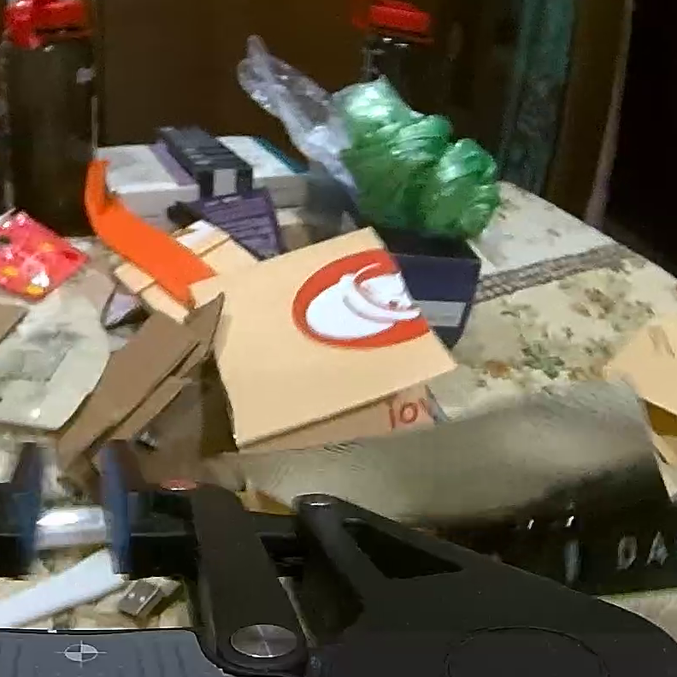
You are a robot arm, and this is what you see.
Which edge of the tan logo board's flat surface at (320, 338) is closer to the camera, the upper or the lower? the lower edge
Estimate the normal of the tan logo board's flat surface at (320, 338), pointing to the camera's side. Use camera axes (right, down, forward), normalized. (-0.14, -0.68, -0.72)
